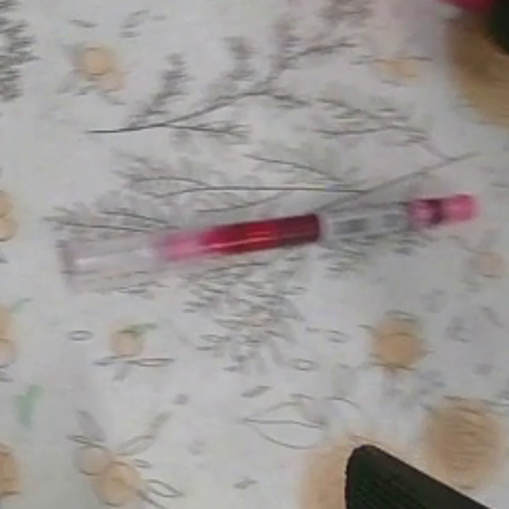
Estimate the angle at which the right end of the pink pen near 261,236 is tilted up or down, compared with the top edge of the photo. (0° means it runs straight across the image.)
up by 8 degrees
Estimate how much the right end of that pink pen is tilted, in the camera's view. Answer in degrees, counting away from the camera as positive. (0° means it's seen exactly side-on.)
30
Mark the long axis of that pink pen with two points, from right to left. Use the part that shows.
476,207 and 62,264
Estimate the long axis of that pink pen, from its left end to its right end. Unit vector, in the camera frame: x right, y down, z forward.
[0.88, -0.12, 0.47]
